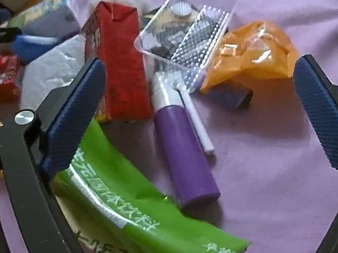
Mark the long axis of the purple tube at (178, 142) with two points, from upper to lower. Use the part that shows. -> (157, 78) and (201, 205)
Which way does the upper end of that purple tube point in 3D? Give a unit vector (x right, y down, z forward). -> x=-0.24, y=-0.82, z=0.52
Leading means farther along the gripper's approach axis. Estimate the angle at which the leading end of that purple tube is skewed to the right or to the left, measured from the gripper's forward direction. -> To the left by 19 deg.
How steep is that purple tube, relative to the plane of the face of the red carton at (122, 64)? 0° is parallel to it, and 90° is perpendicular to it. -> 25 deg.
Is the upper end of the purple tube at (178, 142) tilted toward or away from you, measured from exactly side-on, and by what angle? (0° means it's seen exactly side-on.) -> Away from me by 29 deg.
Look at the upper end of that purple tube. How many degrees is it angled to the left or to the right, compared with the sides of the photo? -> To the left by 19 deg.
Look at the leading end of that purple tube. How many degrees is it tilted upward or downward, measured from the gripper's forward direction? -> Upward by 16 deg.
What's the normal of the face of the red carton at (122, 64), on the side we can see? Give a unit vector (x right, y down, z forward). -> x=0.50, y=-0.16, z=-0.85
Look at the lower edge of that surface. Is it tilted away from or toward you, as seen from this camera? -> Toward me.
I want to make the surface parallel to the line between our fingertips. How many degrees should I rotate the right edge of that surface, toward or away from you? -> Turn it toward me by 35 deg.
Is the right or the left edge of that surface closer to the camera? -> The left edge.
